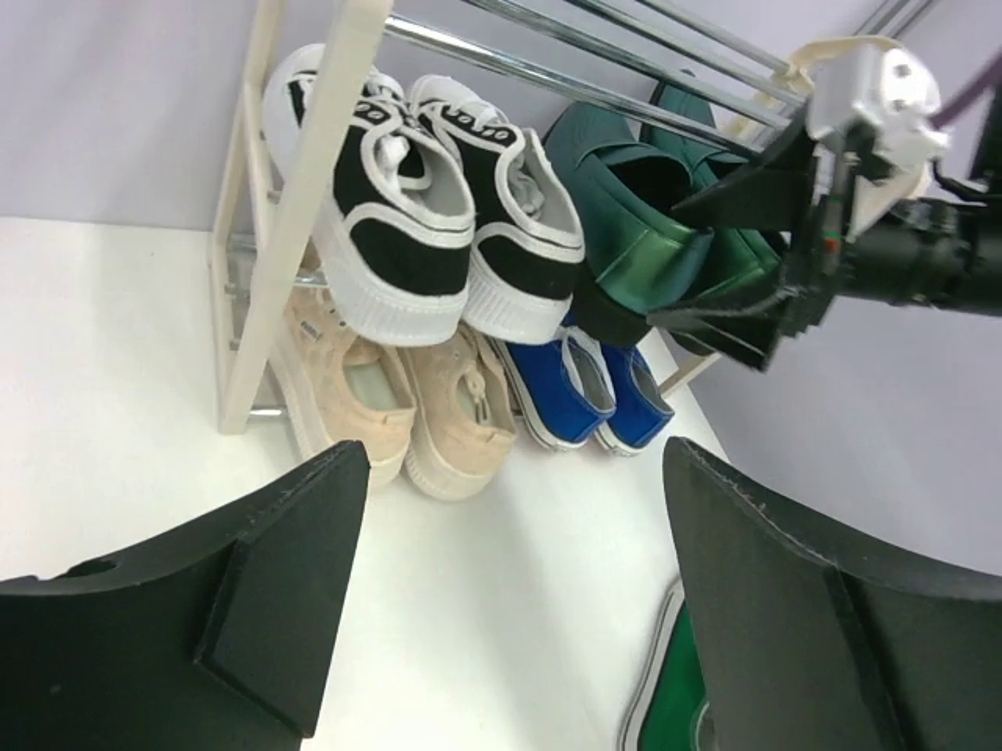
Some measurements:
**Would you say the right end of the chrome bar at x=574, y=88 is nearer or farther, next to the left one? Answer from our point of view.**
farther

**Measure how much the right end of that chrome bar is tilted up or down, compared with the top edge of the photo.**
down by 19°

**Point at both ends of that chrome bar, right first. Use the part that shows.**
x=756, y=152 and x=386, y=23

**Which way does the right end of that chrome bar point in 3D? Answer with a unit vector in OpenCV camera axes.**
(0.84, 0.01, 0.54)

